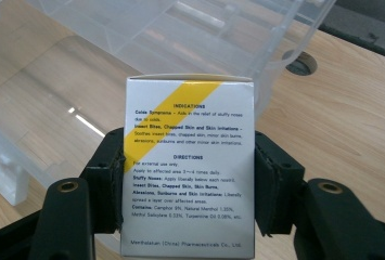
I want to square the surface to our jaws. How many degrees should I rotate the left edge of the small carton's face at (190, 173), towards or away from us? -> turn it 2° towards us
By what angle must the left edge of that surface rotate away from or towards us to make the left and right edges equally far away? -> turn it 5° away from us
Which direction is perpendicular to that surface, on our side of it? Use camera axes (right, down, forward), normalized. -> (0.10, -0.11, -0.99)
